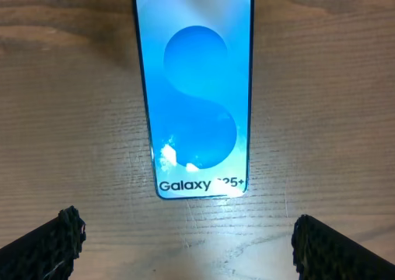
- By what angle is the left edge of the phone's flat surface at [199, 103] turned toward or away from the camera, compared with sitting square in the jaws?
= 2 deg toward
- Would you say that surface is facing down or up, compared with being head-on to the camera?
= Down
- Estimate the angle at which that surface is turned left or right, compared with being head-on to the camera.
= 4 deg right
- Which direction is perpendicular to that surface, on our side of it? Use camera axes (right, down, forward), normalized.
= x=0.06, y=0.37, z=-0.93
